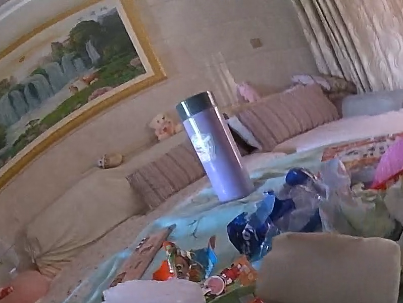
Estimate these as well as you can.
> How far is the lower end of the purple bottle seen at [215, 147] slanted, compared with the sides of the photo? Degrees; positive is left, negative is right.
-24
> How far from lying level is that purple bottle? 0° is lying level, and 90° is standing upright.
87°
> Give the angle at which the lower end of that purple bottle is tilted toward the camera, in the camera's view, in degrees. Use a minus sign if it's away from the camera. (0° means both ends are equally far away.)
1
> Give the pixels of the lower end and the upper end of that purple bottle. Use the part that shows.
[238, 199] and [192, 96]
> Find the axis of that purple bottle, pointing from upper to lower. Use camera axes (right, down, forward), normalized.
x=0.42, y=0.91, z=-0.02
